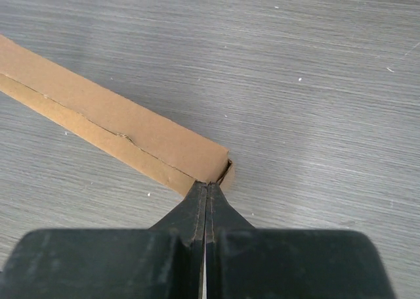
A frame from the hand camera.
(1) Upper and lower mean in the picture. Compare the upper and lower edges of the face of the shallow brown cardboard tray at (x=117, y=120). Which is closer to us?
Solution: Lower
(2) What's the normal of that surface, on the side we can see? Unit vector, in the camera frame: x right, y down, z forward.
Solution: [0.09, -0.52, -0.85]
